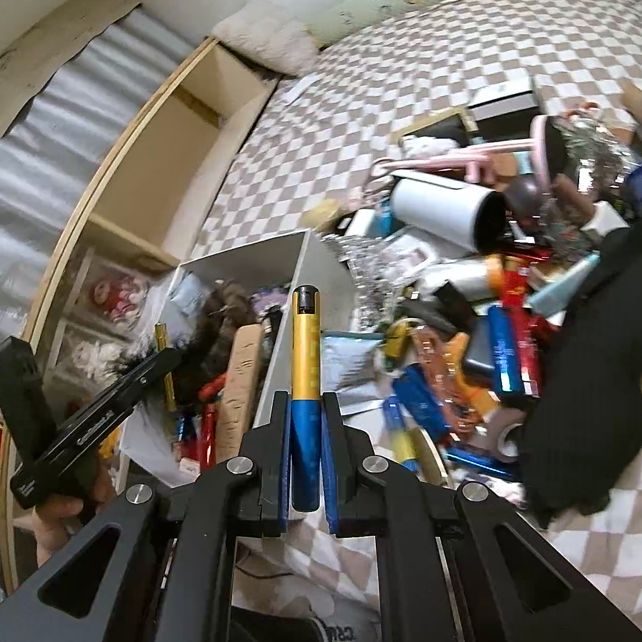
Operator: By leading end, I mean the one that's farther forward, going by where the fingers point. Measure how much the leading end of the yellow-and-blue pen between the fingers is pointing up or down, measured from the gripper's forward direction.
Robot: up by 56°
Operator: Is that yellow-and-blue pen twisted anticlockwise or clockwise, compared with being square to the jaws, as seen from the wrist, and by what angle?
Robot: clockwise by 1°
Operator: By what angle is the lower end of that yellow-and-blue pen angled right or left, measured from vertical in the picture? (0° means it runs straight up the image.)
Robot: left by 1°
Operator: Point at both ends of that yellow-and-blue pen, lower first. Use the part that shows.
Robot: (304, 511) and (308, 285)
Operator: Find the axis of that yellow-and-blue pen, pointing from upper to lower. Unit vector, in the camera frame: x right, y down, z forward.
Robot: (0.00, 0.95, -0.32)
